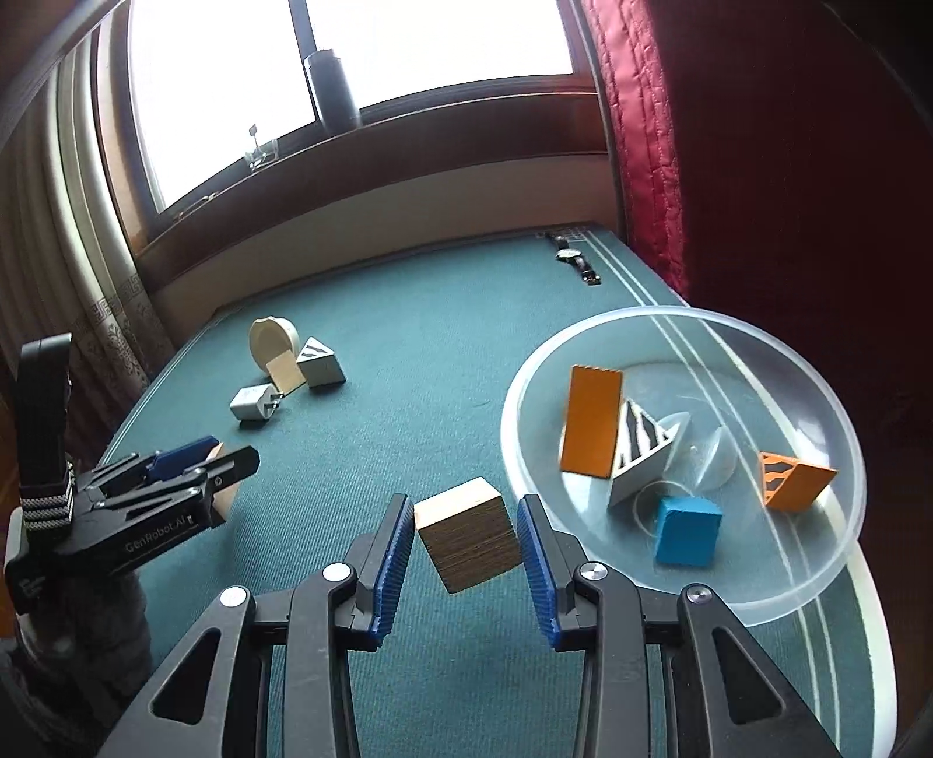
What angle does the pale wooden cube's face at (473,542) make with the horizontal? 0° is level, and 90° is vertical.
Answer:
56°.
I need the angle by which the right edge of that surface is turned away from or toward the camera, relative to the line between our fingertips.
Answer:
10° away.
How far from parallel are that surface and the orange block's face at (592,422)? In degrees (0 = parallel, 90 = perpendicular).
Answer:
36°.
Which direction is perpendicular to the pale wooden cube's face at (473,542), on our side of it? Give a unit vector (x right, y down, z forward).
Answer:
[0.18, 0.01, -0.98]
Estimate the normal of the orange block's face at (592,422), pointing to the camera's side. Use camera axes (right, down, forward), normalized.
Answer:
[-0.43, -0.08, -0.90]
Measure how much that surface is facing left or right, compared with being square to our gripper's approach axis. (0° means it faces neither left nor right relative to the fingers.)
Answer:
26° left.
